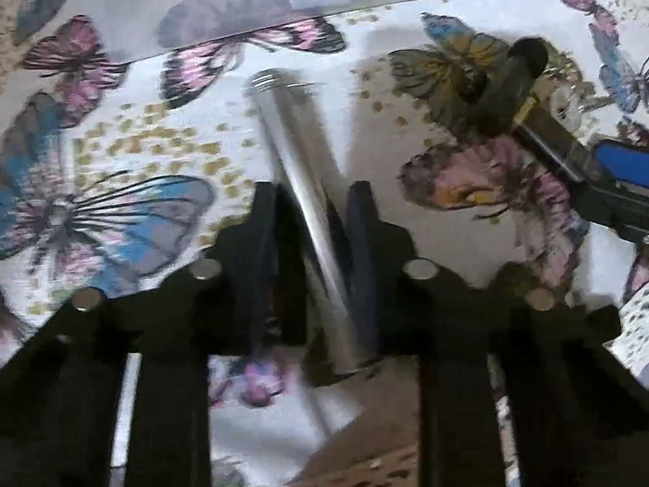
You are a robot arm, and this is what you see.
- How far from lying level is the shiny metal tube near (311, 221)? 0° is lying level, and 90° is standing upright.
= 1°
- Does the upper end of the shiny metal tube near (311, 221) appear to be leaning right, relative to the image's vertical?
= No
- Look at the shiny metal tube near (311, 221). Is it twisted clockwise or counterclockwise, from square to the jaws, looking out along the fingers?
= Counterclockwise
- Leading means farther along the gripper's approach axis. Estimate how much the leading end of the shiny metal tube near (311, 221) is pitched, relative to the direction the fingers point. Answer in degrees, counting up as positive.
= 44
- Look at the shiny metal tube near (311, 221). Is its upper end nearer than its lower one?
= No
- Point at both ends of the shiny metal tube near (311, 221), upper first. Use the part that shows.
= (271, 68) and (354, 371)
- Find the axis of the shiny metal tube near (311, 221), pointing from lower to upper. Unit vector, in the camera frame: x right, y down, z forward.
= [-0.26, -0.95, 0.14]
